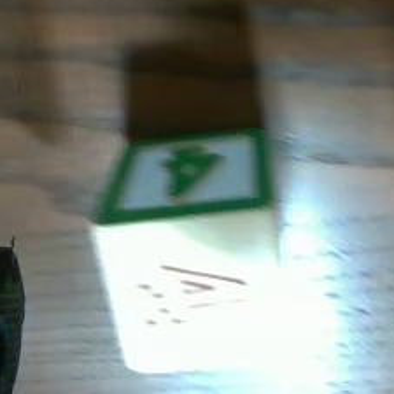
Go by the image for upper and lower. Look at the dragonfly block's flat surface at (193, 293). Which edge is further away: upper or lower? The lower edge.
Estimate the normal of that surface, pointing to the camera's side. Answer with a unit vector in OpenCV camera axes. (-0.09, 0.52, -0.85)
